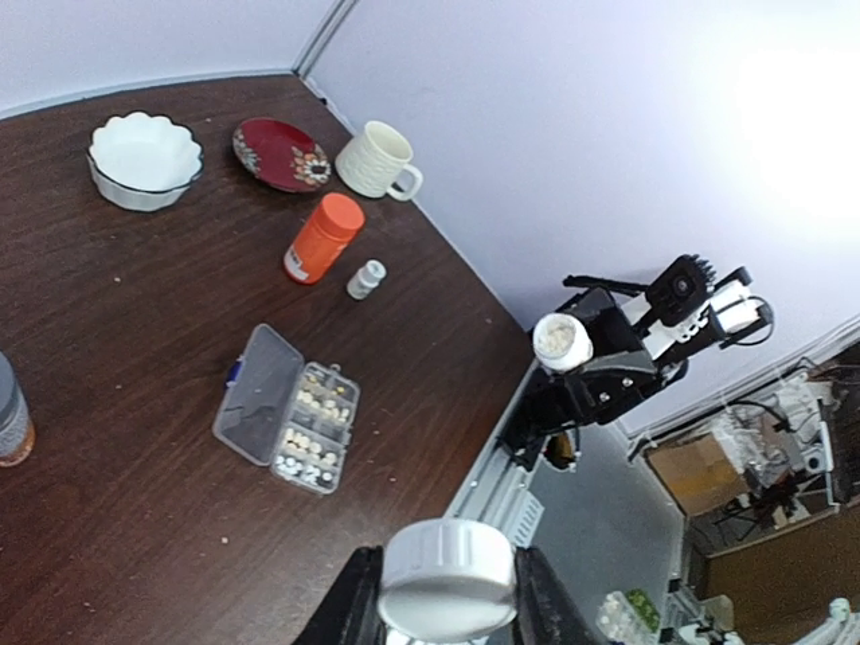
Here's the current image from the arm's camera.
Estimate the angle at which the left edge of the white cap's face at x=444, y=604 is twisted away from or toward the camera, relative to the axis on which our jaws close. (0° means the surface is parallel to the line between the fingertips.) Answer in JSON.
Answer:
{"direction": "toward", "degrees": 1}
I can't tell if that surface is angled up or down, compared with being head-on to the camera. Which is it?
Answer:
down
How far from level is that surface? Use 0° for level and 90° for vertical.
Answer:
67 degrees
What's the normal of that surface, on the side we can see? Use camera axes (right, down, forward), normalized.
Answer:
x=-0.01, y=0.37, z=-0.93
